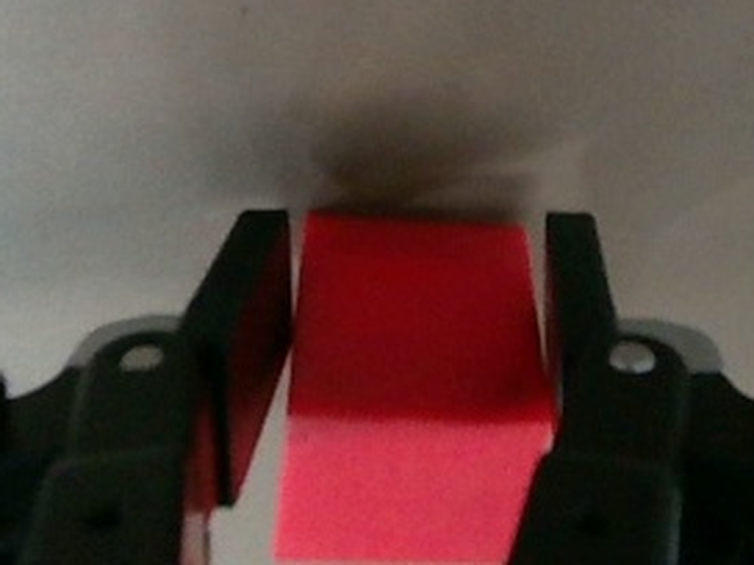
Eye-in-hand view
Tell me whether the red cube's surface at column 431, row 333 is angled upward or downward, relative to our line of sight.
Up
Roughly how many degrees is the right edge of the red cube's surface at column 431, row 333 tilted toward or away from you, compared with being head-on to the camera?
Away by 4 degrees
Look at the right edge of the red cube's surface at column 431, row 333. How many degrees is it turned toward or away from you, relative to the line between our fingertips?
Away by 6 degrees
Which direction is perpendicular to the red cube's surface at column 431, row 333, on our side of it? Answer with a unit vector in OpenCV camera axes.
[0.02, -0.63, -0.78]
